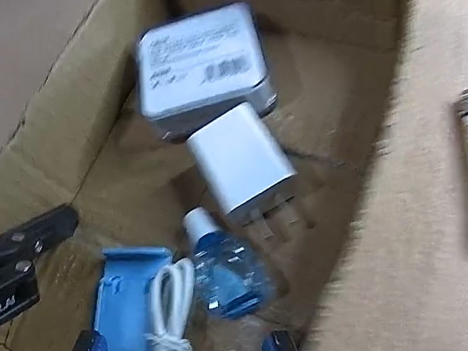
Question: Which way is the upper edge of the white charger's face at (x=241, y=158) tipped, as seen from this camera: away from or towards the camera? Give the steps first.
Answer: Normal (right, down, forward): [-0.27, -0.40, -0.88]
Result: away

